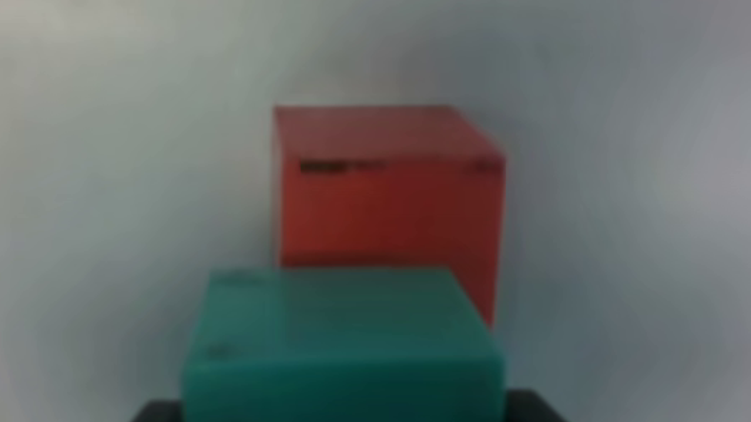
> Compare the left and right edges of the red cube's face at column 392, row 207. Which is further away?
The right edge.
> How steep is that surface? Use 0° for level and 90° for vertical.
3 degrees.
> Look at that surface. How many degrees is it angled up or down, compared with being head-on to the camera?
Down by 15 degrees.
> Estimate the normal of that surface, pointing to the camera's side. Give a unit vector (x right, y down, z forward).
x=0.17, y=0.26, z=-0.95
